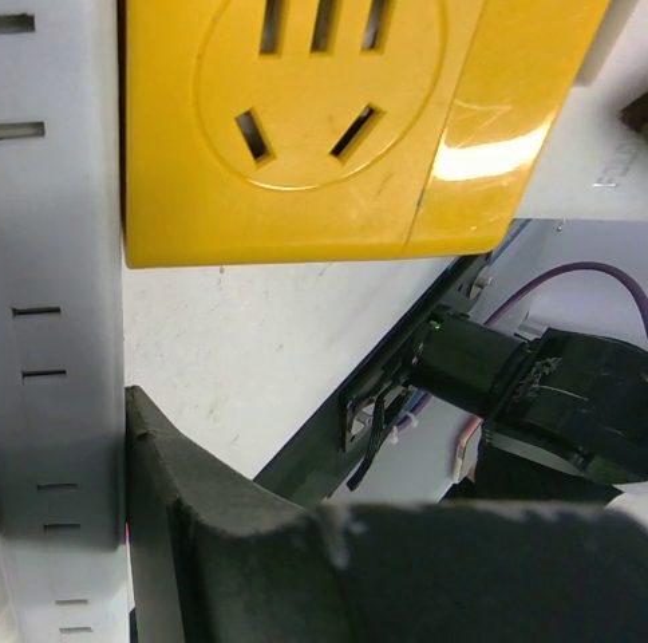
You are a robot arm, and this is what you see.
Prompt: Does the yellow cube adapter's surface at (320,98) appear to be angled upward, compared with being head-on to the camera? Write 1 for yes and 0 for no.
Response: 0

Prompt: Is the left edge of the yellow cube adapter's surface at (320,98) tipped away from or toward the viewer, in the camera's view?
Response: Toward the viewer

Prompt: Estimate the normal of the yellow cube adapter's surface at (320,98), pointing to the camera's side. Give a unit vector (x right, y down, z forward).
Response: [0.30, 0.53, -0.79]

